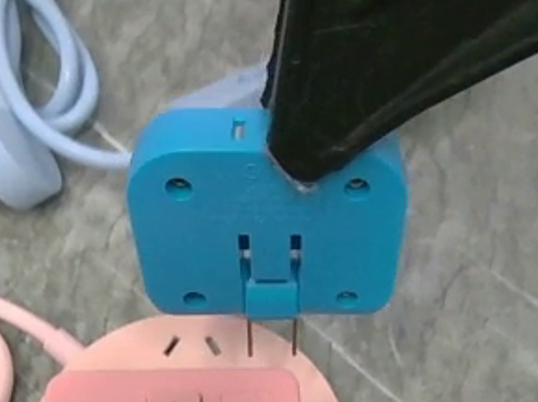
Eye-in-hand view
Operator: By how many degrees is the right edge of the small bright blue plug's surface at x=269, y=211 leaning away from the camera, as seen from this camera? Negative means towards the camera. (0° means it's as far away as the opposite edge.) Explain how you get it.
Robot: Normal (right, down, forward): [0.01, 0.62, -0.79]
Result: 1
